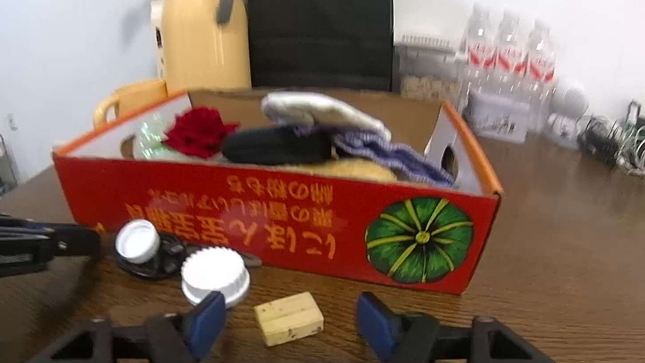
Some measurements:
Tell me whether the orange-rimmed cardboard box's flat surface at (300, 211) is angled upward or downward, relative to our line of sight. Down.
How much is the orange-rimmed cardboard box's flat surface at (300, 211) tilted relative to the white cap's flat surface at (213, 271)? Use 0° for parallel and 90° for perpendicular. 89 deg.
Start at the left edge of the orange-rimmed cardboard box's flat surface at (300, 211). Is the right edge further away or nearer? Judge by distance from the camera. Nearer.
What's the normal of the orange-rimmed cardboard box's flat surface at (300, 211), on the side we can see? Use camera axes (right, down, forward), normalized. [-0.21, 0.46, -0.86]
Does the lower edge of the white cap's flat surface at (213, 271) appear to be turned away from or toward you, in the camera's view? Toward.
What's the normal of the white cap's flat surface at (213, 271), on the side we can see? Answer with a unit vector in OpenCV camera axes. [0.05, -0.87, -0.50]
